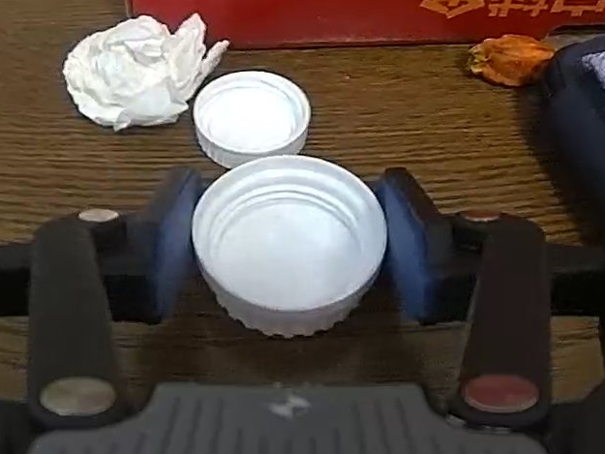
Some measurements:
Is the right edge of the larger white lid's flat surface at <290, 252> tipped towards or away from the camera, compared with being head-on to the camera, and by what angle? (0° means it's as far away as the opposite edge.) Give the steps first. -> Normal (right, down, forward): [0.03, -0.49, -0.87]
Result: 1° away
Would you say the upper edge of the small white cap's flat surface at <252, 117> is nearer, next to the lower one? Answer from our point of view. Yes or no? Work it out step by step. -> Normal (right, down, forward): [0.07, -0.54, -0.84]
Result: no
